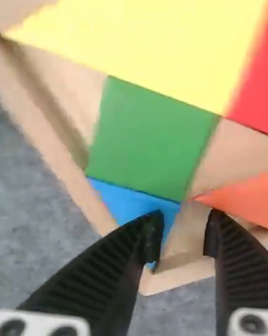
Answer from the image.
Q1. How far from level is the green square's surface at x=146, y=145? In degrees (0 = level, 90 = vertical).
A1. 2 degrees

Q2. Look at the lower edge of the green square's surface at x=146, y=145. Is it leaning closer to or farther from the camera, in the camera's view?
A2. Farther

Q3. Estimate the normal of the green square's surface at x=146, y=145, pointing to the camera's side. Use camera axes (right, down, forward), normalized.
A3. (-0.13, 0.48, -0.87)

